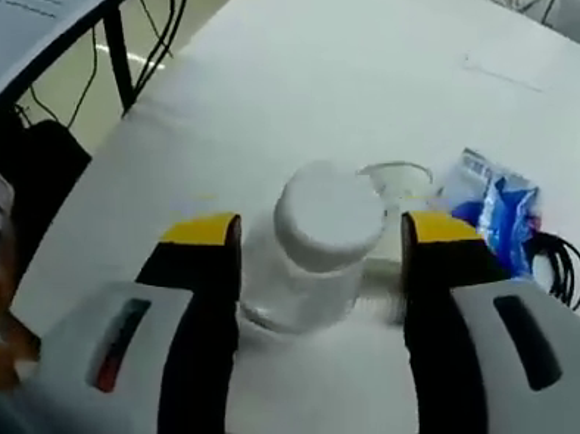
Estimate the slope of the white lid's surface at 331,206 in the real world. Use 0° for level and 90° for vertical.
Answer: 6°
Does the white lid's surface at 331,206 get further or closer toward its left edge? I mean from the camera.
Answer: closer
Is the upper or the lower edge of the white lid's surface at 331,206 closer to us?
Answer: lower
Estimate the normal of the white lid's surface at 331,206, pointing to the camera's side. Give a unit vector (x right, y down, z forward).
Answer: [0.12, -0.54, -0.83]
